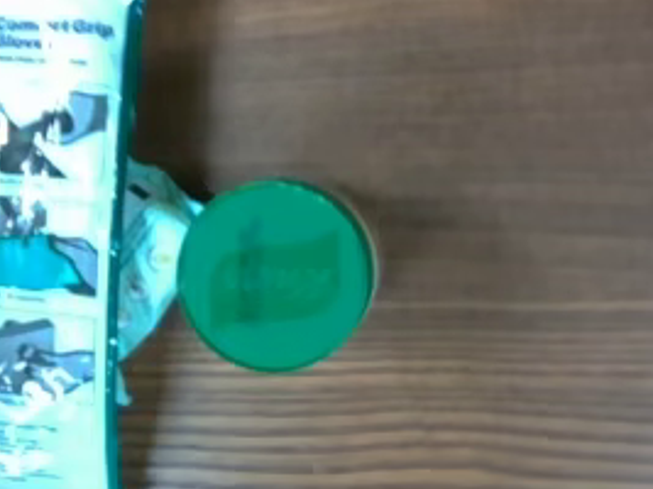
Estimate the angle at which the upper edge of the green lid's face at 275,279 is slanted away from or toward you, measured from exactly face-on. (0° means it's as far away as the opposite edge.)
8° toward
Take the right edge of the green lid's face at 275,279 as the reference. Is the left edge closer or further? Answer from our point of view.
Further
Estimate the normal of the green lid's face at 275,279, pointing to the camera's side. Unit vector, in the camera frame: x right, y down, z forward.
(-0.13, 0.09, -0.99)
